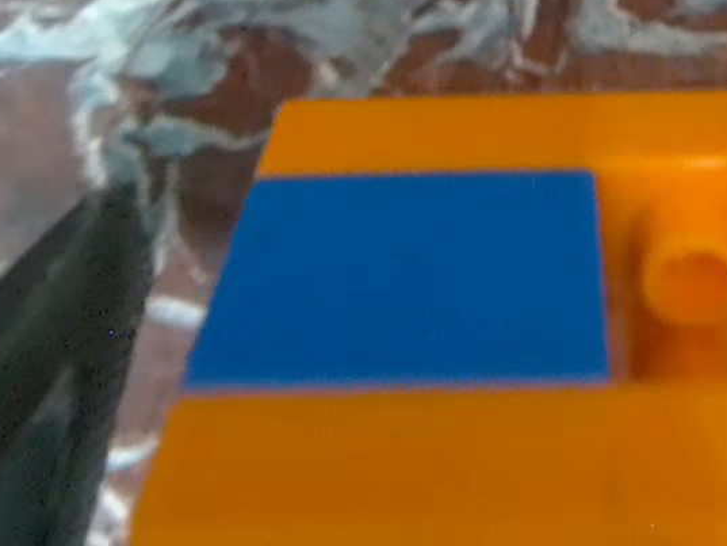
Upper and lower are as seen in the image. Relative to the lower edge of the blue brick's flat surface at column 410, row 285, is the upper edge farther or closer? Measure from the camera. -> Farther.
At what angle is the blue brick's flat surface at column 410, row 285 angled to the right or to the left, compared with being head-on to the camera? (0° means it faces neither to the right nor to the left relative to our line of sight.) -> Left by 6 degrees.
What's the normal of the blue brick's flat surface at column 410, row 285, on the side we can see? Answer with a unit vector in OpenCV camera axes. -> (-0.11, -0.61, -0.79)
